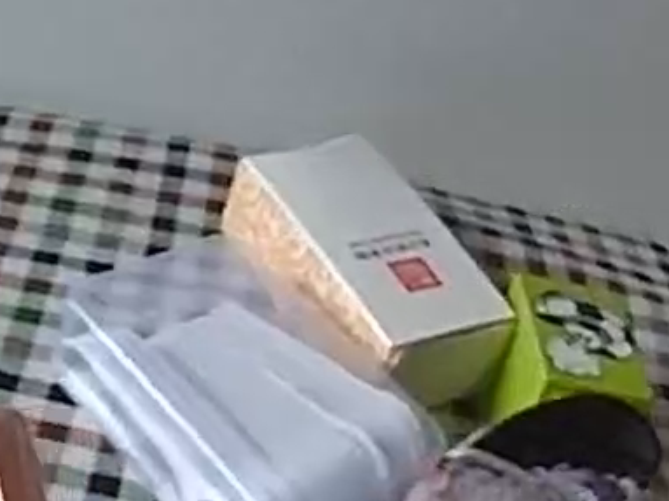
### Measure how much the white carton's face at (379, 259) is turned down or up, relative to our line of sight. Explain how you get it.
Normal (right, down, forward): [0.20, -0.77, -0.61]
Result: 52° up.

